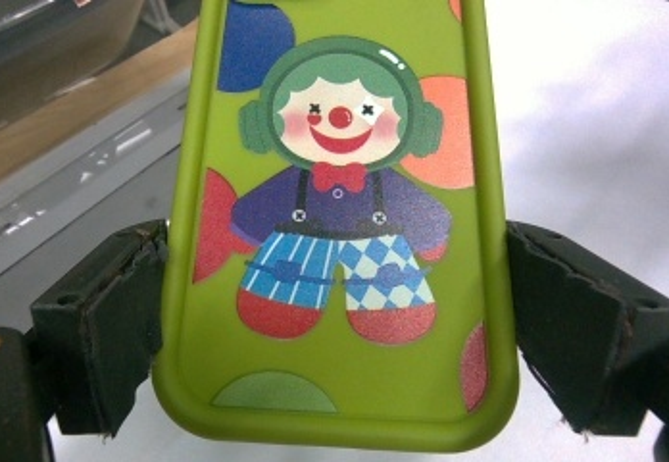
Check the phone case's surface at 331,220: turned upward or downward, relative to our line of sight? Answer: Up.
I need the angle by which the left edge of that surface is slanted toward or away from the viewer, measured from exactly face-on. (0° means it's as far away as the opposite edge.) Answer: 3 degrees toward.
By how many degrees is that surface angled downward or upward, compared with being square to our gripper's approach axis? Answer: 33 degrees up.
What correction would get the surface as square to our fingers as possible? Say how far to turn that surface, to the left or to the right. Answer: Turn it 3 degrees right.
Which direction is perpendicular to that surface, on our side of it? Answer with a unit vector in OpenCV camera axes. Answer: (0.05, -0.26, -0.96)
